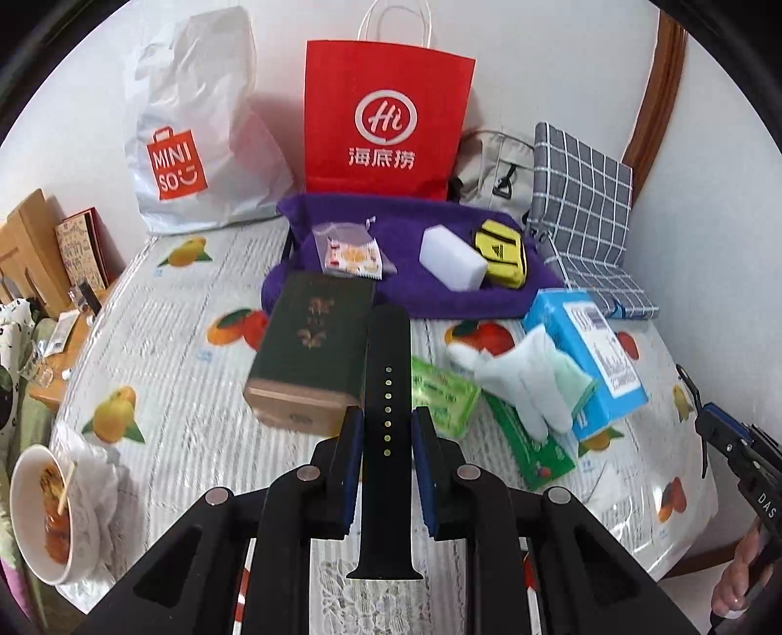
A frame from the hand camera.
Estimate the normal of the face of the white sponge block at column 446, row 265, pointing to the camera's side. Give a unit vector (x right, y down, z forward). [-0.80, 0.35, -0.49]
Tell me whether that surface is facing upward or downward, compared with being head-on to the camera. down
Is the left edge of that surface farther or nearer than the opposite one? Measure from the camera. farther
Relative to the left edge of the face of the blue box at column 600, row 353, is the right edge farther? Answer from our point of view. yes
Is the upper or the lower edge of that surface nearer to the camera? lower
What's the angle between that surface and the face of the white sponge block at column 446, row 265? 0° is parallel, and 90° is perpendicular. 87 deg
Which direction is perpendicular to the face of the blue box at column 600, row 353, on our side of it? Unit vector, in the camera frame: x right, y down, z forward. [0.13, -0.64, -0.76]
